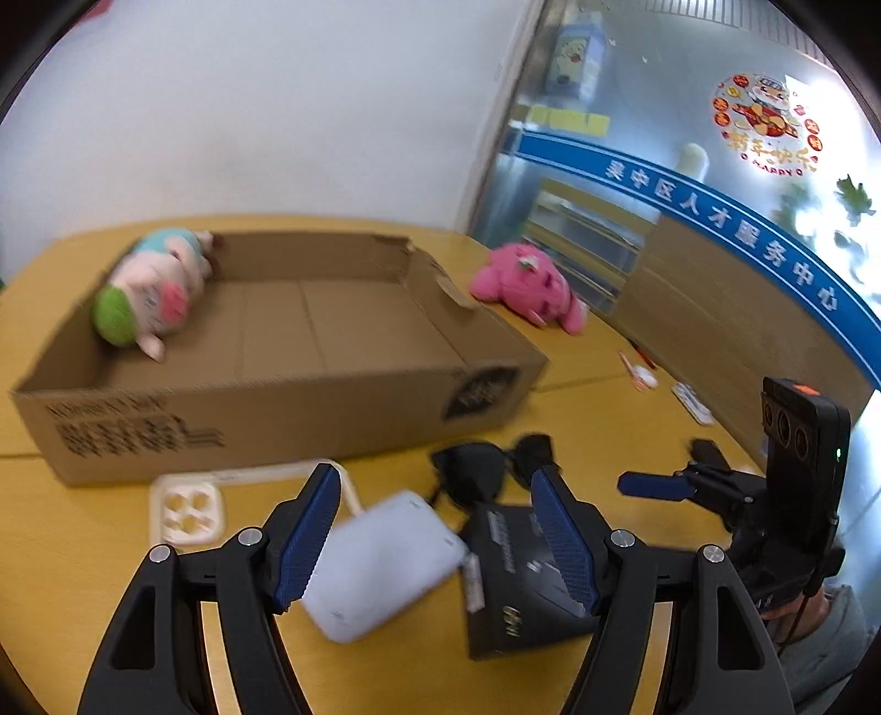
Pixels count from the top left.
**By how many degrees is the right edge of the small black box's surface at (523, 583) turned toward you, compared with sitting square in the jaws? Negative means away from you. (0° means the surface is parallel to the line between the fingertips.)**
-12

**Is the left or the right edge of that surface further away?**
The right edge

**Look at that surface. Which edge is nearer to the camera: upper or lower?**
The lower edge

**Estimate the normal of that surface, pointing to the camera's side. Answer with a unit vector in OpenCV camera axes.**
[0.23, -0.82, -0.53]

